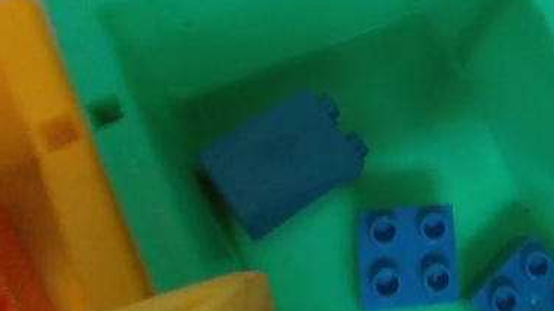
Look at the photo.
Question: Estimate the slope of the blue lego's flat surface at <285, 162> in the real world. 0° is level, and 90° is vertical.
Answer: 2°

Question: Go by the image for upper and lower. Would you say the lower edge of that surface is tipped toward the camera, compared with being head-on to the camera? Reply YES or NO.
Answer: YES

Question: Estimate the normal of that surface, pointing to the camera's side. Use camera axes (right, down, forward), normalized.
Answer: [-0.04, -0.20, -0.98]

